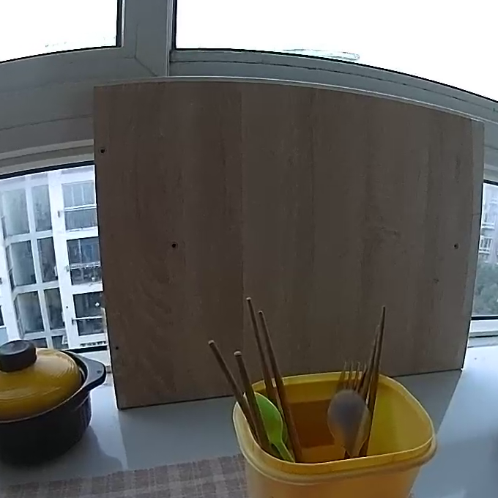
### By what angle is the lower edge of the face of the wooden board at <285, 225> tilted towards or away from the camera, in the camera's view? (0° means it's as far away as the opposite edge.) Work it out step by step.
Normal (right, down, forward): [0.25, 0.11, -0.96]
Result: Away by 4 degrees

